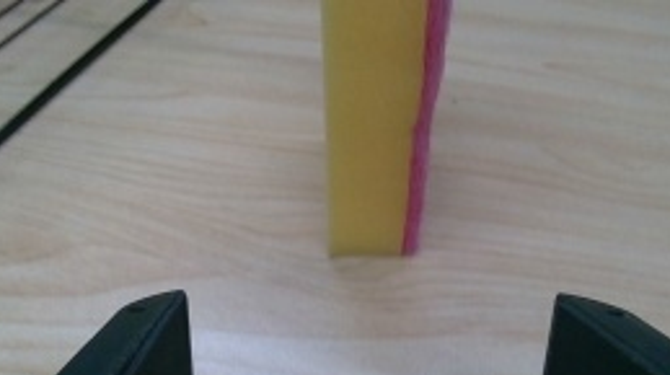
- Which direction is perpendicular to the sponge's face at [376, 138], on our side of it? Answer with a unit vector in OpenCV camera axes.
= [-0.05, 0.68, -0.73]
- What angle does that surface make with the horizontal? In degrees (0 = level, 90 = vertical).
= 89 degrees
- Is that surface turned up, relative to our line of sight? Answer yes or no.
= No
